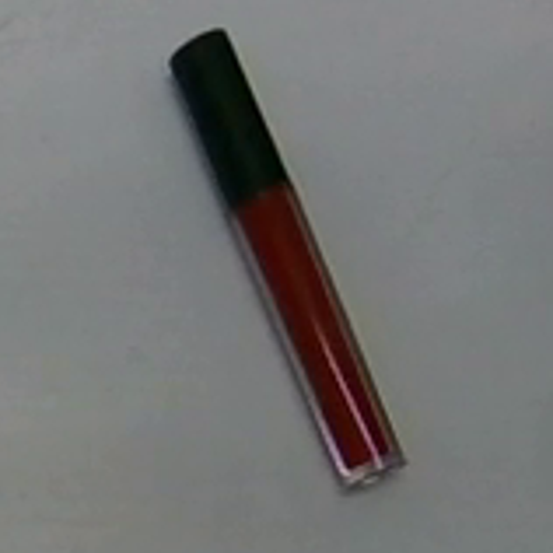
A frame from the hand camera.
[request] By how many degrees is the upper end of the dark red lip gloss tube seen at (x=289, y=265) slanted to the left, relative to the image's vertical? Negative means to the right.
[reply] 23
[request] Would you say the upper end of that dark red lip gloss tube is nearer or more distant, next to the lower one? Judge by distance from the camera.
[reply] More distant
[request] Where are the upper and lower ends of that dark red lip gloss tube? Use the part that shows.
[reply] (x=195, y=40) and (x=379, y=480)
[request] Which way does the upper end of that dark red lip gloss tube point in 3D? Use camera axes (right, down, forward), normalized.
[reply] (-0.40, -0.89, 0.23)
